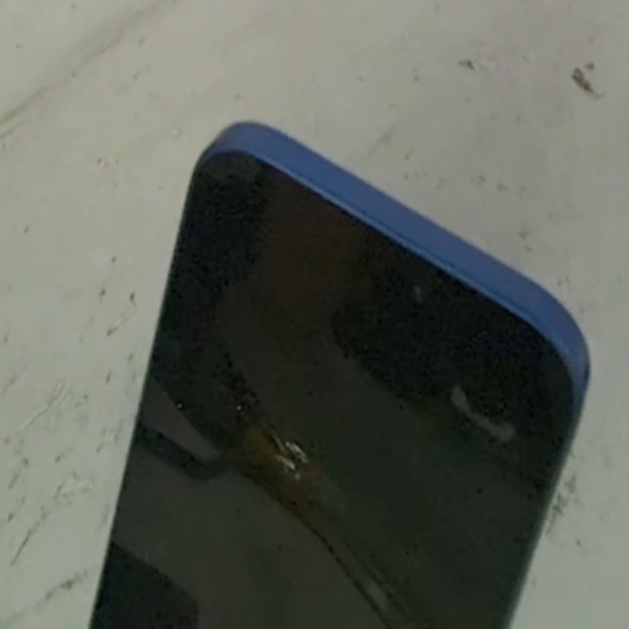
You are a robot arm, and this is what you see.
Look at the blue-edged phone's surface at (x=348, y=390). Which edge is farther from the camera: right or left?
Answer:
The left edge.
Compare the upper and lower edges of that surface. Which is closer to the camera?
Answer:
The upper edge.
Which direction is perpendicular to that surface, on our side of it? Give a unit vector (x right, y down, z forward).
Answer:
(-0.42, 0.56, -0.72)
